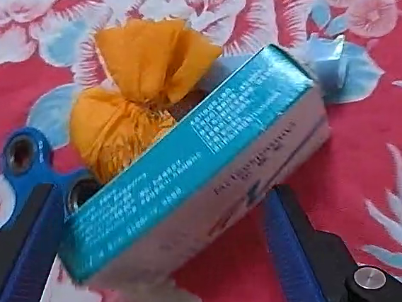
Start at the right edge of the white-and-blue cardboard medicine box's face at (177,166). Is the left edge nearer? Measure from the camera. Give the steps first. Normal (right, down, forward): (-0.30, -0.24, -0.92)
Result: Nope
